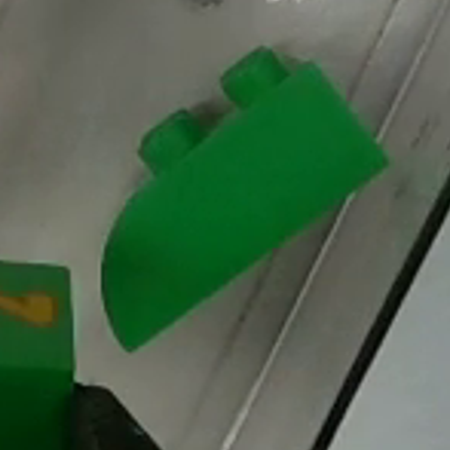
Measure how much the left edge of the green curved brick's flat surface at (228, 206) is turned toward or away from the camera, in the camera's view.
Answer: toward by 2 degrees
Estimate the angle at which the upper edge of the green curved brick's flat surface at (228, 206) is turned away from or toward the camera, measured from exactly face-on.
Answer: toward by 7 degrees
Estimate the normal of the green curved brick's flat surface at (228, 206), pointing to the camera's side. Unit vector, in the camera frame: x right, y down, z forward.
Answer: x=0.03, y=0.14, z=-0.99
